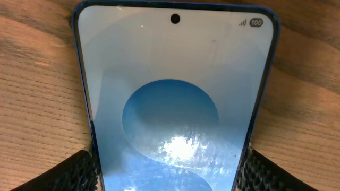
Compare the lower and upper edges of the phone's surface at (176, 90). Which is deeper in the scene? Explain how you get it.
Normal (right, down, forward): [-0.02, 0.40, -0.92]
Result: lower
